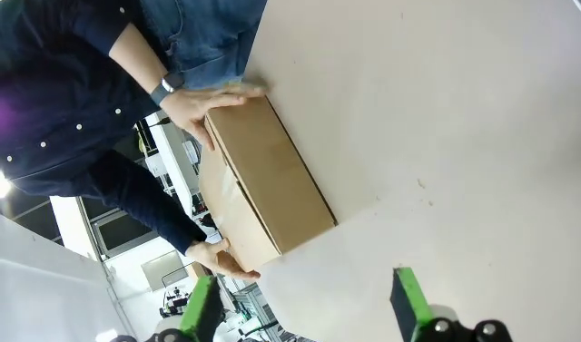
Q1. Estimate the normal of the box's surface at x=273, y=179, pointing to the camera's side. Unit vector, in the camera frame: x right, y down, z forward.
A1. [0.32, -0.35, -0.88]

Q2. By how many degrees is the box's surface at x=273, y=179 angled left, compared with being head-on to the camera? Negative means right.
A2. -17

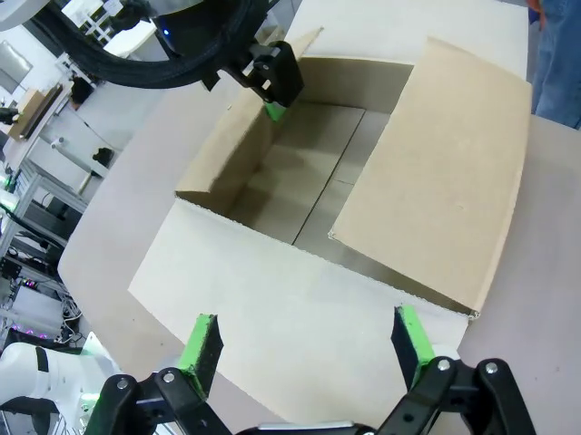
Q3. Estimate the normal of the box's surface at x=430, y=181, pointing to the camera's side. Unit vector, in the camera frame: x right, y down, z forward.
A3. [-0.17, -0.33, -0.93]

